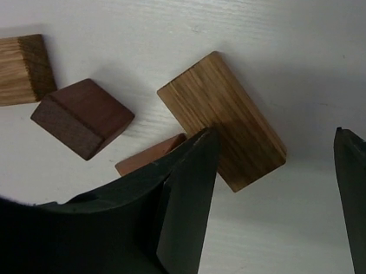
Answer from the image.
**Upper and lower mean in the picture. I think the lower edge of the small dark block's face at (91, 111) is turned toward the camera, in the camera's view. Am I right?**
Yes

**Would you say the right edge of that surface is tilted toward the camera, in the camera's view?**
No

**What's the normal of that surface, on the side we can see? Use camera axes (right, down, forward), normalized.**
(0.59, -0.63, -0.51)

